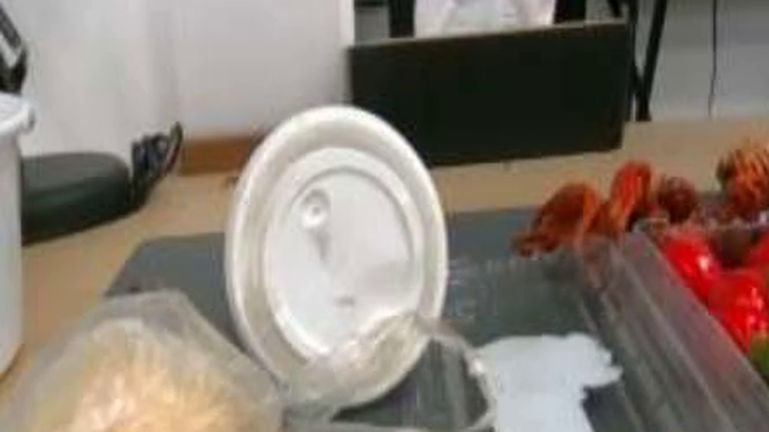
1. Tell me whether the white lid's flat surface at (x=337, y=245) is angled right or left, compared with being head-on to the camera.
right
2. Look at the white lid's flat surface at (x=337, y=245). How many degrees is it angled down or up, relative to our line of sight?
up by 5°
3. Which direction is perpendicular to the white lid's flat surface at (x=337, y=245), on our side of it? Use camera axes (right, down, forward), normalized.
x=0.24, y=-0.10, z=-0.96
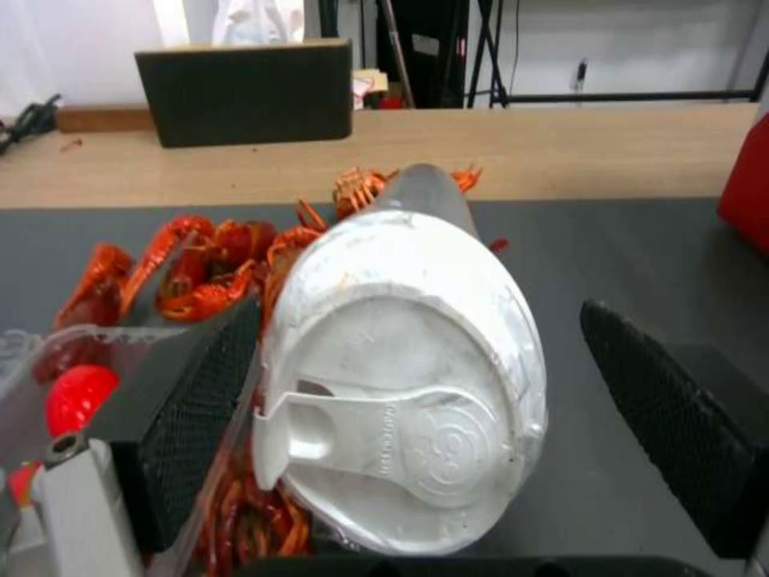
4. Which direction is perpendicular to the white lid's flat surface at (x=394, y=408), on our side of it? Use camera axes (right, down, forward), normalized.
x=-0.13, y=0.34, z=-0.93
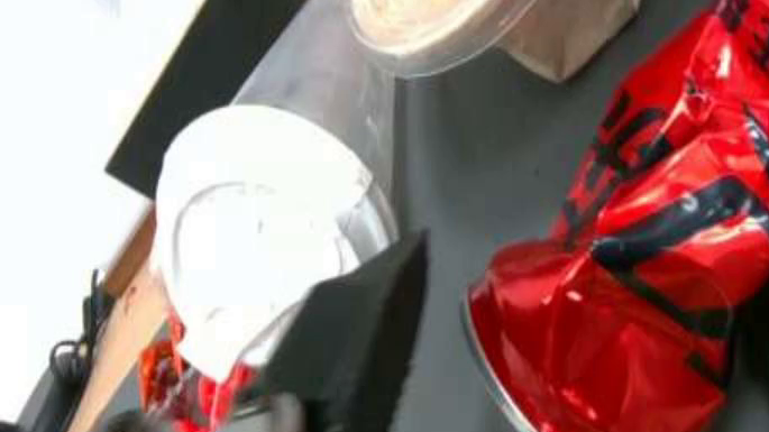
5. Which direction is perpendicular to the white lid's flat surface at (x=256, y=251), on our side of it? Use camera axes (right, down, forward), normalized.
x=-0.18, y=0.52, z=-0.83
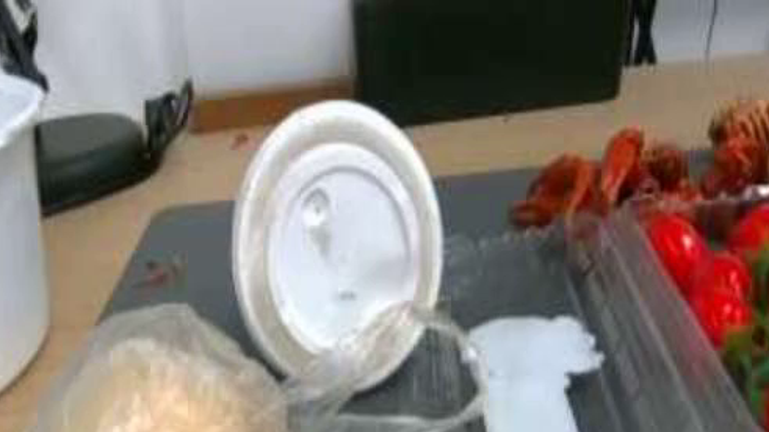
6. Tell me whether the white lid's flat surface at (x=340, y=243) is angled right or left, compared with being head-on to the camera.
right
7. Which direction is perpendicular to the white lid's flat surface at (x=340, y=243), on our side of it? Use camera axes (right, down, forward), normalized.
x=0.23, y=-0.05, z=-0.97
